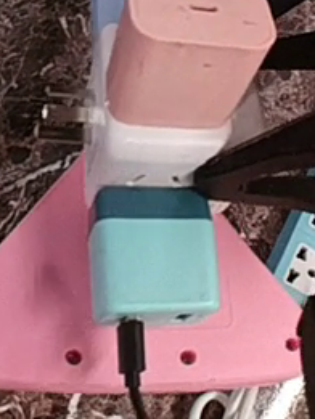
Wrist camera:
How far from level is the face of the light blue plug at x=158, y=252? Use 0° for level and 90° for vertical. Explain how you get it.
Normal (right, down, forward): x=0.21, y=-0.39, z=-0.90
Up: x=0.23, y=-0.36, z=-0.90
Result: 2 deg.
